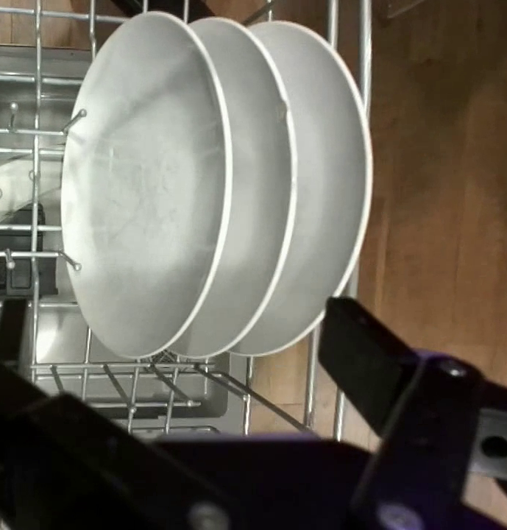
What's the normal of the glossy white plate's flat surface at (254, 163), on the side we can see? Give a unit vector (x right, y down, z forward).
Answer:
[-0.74, 0.05, -0.67]
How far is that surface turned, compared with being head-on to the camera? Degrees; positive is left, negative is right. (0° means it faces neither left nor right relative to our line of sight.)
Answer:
48
